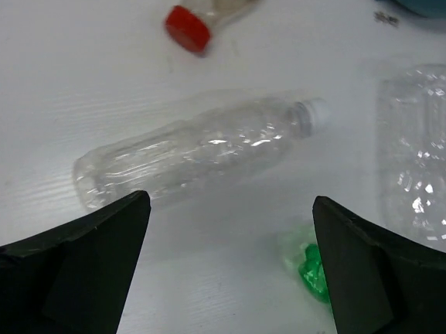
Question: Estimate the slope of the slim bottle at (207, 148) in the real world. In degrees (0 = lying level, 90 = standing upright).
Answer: 0 deg

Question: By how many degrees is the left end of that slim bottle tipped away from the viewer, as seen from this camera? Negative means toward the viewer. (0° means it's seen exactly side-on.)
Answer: -7

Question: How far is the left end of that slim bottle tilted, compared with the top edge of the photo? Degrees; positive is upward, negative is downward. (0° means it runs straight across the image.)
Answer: -18

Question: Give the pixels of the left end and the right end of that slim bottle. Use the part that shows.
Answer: (75, 190) and (329, 110)

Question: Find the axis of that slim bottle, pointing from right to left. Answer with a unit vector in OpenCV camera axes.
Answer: [-0.94, 0.31, -0.14]

